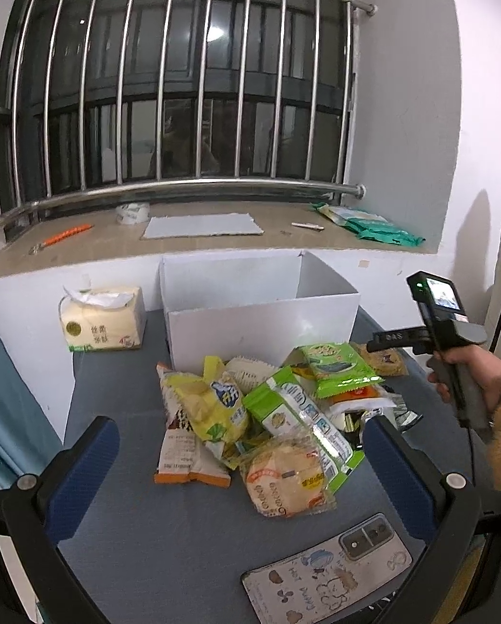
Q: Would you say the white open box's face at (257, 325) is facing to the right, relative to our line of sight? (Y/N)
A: Y
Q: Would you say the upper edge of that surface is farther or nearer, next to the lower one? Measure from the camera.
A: Nearer.
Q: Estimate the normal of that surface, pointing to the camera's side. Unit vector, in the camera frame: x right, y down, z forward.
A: x=0.31, y=0.51, z=-0.80
